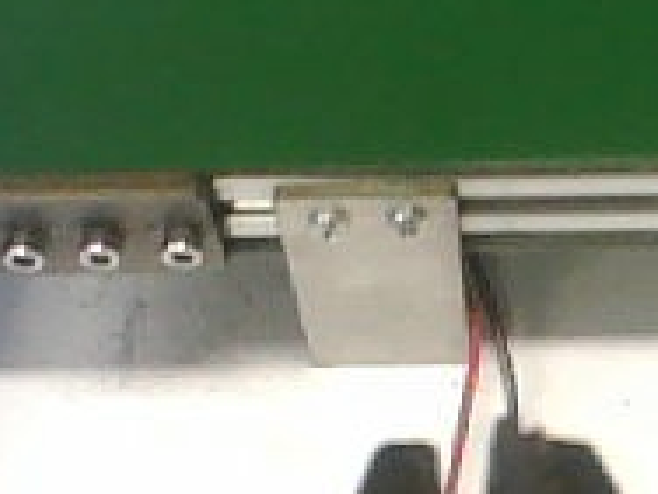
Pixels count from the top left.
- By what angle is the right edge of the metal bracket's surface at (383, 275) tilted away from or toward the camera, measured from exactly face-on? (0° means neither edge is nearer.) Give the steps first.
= Normal (right, down, forward): (-0.04, 0.86, -0.51)
Result: 2 degrees toward the camera.
